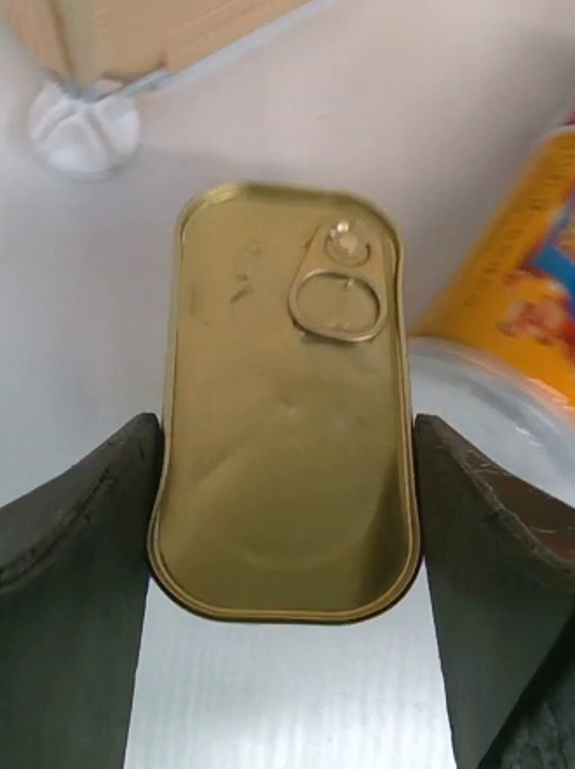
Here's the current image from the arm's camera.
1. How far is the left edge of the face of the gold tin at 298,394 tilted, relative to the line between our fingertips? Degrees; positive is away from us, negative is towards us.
-6
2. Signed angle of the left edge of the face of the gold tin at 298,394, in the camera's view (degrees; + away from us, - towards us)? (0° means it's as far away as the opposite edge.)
-6
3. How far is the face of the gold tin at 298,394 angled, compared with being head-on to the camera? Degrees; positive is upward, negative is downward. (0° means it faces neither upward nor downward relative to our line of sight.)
15
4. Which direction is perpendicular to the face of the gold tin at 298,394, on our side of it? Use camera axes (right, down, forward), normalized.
(0.08, -0.28, -0.96)
